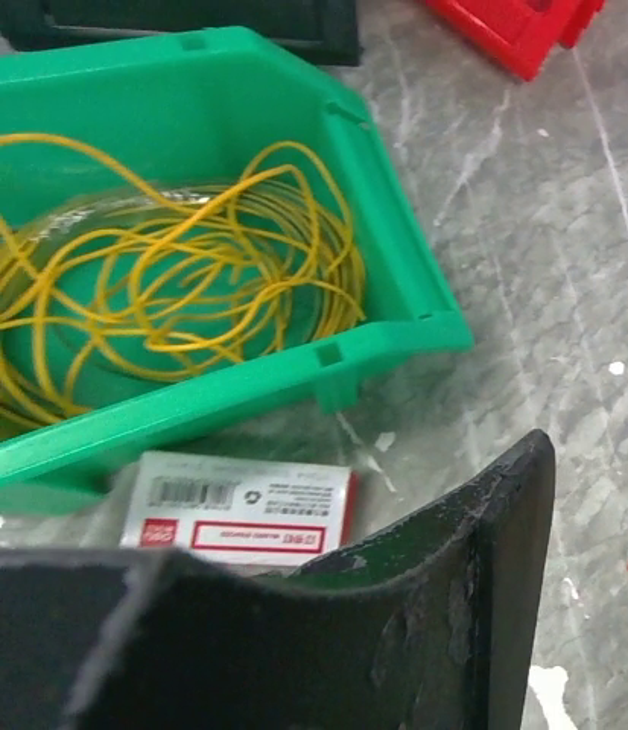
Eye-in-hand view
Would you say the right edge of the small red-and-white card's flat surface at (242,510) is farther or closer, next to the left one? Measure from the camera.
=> closer
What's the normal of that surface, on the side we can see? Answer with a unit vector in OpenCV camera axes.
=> (-0.07, -0.22, -0.97)
